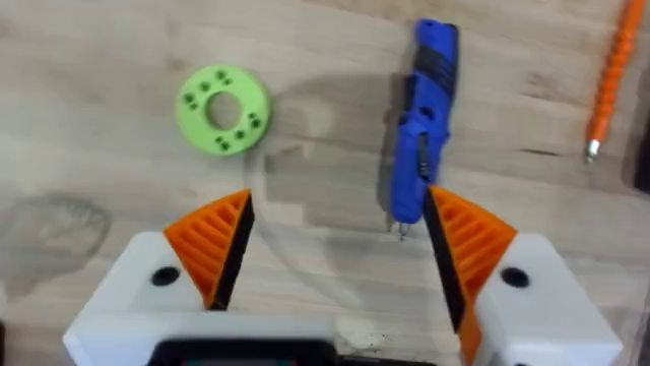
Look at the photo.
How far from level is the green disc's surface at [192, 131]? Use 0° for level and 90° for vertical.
0°.
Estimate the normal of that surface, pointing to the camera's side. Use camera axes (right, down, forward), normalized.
(0.08, 0.18, -0.98)
